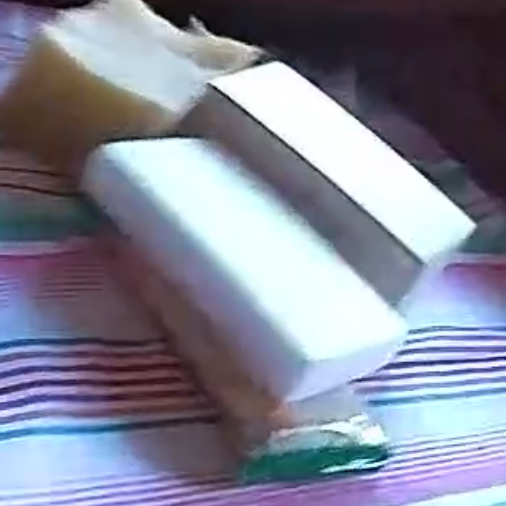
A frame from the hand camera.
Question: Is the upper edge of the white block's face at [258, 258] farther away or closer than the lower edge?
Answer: farther away

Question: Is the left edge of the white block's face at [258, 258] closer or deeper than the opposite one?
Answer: closer

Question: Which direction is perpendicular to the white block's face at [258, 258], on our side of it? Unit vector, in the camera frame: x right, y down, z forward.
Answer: (0.44, -0.72, -0.53)

